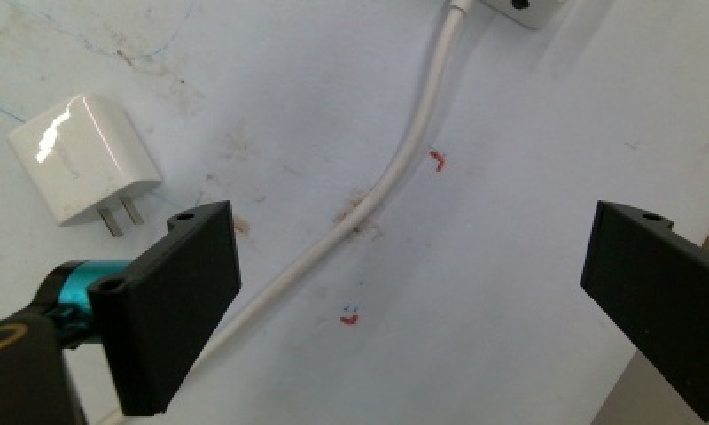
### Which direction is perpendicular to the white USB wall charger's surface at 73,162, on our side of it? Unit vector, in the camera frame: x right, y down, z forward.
(-0.07, 0.04, -1.00)

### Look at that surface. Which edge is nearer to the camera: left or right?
Right

